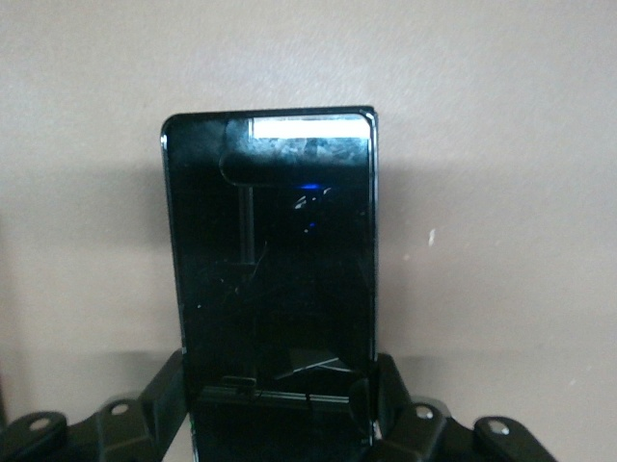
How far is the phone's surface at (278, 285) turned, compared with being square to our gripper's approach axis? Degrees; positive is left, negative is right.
6
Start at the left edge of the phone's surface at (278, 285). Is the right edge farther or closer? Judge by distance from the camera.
closer
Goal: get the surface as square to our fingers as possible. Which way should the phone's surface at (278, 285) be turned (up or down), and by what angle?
turn it 4 degrees up
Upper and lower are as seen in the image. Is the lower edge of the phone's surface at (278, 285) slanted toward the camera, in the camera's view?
no
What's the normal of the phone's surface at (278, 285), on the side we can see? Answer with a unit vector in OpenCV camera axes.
x=-0.09, y=0.19, z=-0.98
